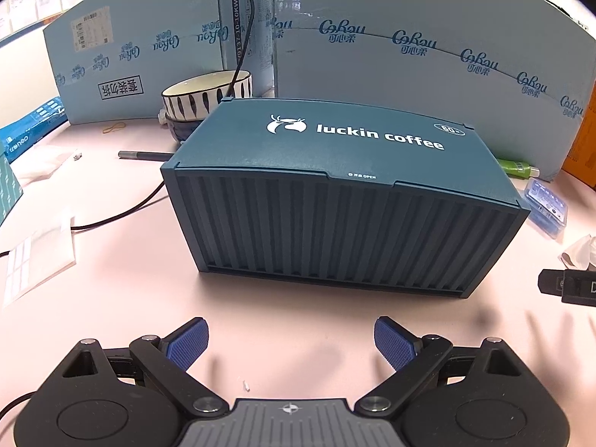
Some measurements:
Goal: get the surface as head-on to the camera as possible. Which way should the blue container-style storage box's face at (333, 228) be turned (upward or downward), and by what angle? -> turn it upward by 45°
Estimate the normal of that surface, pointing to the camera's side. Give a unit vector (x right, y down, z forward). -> (-0.13, 0.69, -0.71)
